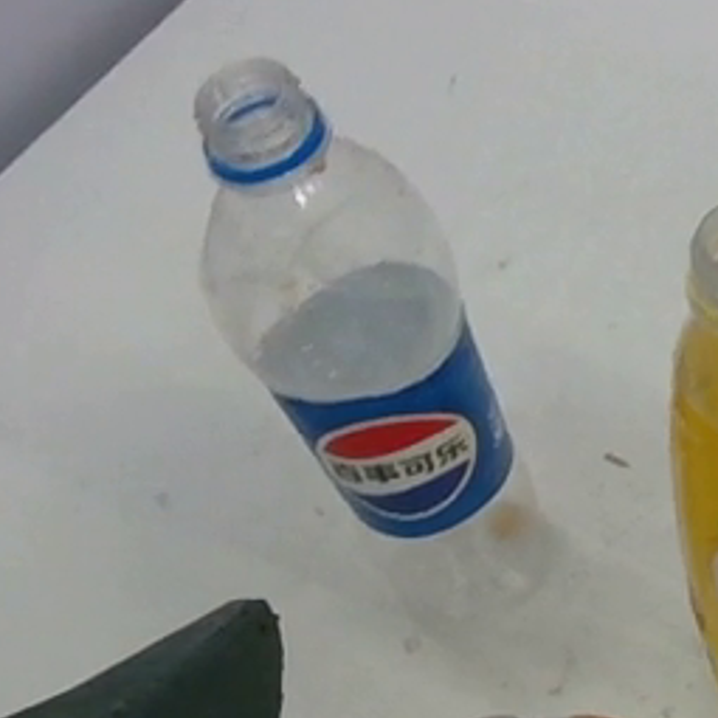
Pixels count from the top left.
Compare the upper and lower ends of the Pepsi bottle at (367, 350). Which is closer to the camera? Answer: the upper end
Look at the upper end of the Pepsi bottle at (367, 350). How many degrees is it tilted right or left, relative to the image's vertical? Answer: 26 deg left
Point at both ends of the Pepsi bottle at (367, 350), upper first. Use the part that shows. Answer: (230, 67) and (495, 610)
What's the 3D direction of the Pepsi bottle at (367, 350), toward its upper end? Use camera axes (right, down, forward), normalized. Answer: (-0.32, -0.67, -0.67)
